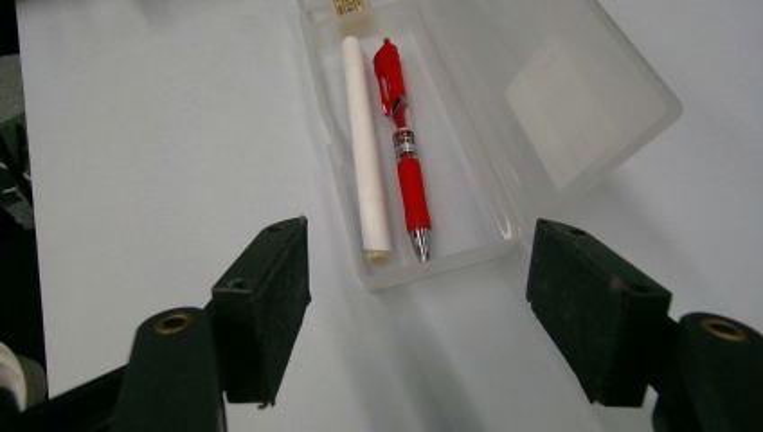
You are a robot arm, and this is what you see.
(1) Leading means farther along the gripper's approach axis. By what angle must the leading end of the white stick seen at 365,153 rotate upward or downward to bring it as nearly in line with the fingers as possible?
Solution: turn it 45 degrees down
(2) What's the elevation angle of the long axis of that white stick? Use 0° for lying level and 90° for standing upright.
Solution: 1 degree
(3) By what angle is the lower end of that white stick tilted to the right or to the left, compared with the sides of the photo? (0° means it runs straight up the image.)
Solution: 7 degrees right
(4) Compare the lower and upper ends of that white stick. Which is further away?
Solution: upper
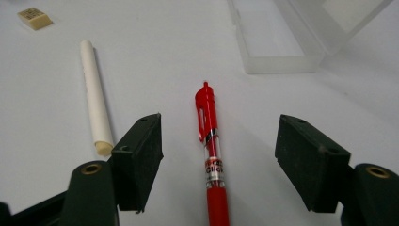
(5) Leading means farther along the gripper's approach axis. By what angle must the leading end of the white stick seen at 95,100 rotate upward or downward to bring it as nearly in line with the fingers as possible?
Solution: turn it 31 degrees down
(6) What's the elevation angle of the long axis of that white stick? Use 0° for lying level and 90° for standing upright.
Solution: 2 degrees
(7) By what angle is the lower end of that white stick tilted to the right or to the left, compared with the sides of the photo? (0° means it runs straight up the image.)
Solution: 10 degrees right
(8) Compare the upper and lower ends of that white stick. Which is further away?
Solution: upper
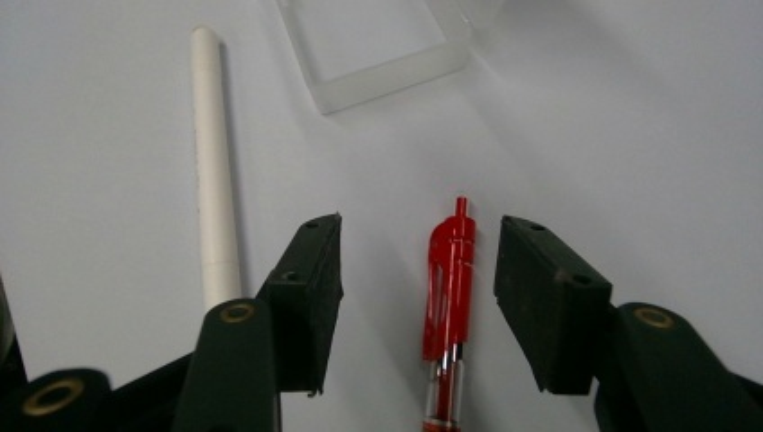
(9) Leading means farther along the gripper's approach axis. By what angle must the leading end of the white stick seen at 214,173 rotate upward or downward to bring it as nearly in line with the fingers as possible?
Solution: turn it 49 degrees down
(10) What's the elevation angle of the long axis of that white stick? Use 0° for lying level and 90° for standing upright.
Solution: 2 degrees
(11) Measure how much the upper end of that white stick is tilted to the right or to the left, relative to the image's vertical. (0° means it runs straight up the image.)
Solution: 4 degrees left
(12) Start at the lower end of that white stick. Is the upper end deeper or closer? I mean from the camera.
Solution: deeper
